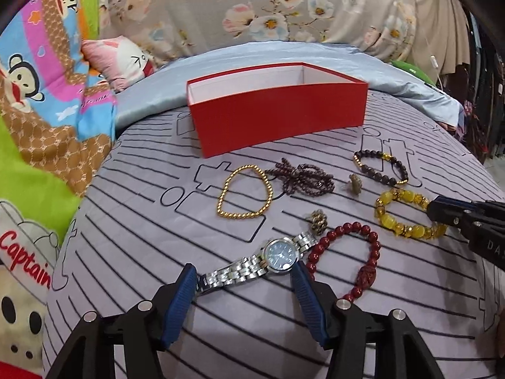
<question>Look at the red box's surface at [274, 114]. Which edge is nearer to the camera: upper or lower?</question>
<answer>upper</answer>
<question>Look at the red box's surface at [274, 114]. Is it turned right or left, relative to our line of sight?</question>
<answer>right</answer>
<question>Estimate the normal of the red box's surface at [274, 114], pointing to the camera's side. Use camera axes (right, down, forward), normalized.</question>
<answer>[0.29, 0.66, -0.69]</answer>
